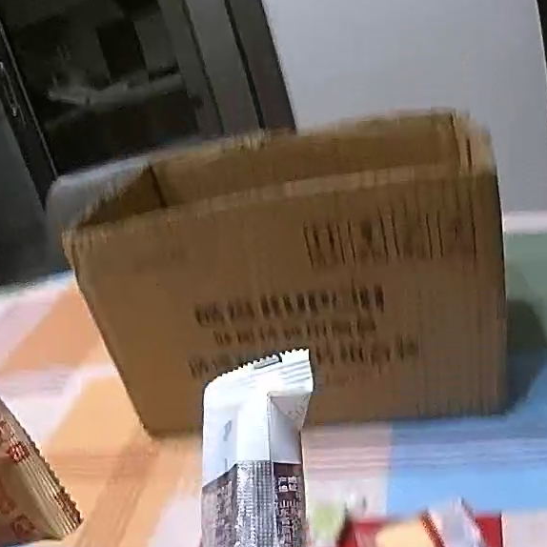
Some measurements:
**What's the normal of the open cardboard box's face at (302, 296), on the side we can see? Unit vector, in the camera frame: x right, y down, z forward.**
(-0.17, 0.47, -0.87)

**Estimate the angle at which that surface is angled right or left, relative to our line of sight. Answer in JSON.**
{"direction": "left", "degrees": 8}

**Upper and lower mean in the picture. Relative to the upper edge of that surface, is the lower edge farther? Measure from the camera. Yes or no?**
Yes.

